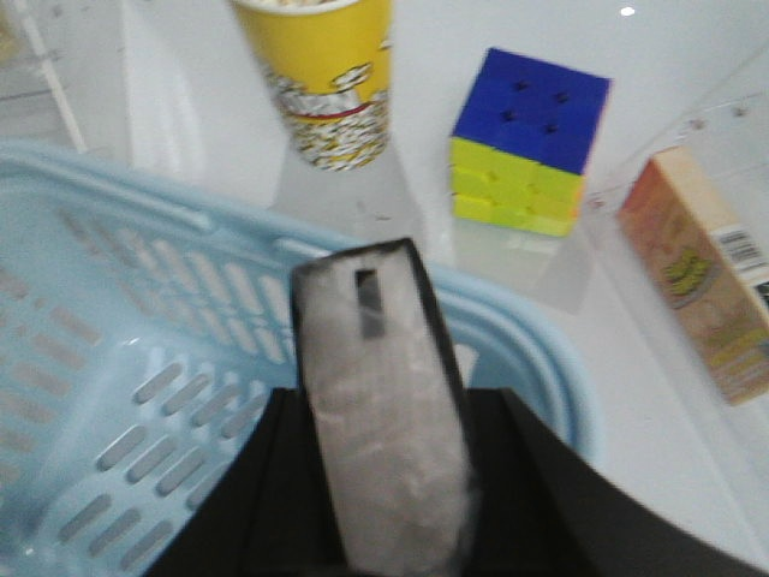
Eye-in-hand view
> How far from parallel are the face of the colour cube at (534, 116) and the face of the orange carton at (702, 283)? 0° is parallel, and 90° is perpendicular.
89°
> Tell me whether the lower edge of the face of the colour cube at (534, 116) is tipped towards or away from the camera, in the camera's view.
towards
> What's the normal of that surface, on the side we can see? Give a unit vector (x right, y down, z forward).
x=-0.02, y=-0.41, z=-0.91
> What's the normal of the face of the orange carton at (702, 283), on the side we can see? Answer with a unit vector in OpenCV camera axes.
x=-0.94, y=0.32, z=-0.11
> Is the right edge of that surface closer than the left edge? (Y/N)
Y
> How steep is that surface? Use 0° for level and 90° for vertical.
89°
